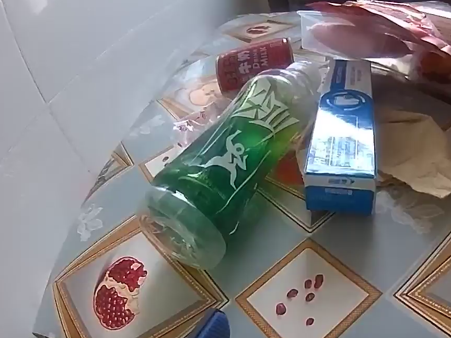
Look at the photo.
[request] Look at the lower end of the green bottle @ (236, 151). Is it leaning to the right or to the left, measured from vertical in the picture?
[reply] to the left
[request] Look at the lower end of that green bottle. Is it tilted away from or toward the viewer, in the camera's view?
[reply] toward the viewer
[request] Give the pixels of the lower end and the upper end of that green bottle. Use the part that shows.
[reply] (166, 251) and (316, 60)
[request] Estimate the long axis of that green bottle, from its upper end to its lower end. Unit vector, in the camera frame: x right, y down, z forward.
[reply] [-0.51, 0.67, -0.54]
